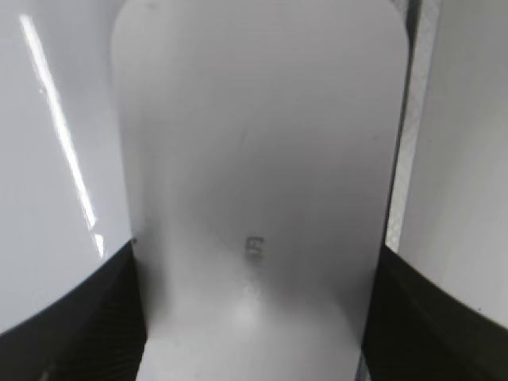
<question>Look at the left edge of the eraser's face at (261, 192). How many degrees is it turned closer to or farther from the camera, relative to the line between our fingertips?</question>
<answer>4° farther.</answer>
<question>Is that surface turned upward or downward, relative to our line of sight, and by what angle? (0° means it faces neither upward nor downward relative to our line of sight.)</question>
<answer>24° down.</answer>
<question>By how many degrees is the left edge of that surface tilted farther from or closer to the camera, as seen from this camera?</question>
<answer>2° farther.</answer>
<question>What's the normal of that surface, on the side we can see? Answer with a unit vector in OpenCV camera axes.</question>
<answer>(-0.05, 0.40, -0.92)</answer>
